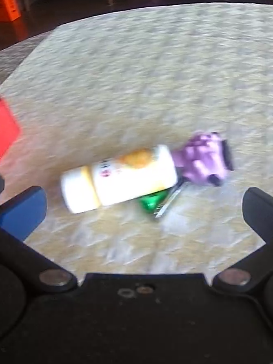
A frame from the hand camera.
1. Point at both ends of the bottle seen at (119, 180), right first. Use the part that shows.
(174, 163) and (63, 197)
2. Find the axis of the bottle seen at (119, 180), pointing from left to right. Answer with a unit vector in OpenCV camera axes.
x=0.95, y=-0.30, z=-0.04
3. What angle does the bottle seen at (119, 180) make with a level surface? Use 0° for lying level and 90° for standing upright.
1 degree
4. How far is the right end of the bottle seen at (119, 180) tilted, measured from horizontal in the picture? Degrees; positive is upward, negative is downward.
17
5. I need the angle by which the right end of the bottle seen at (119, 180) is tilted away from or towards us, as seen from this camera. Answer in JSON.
{"direction": "towards", "degrees": 5}
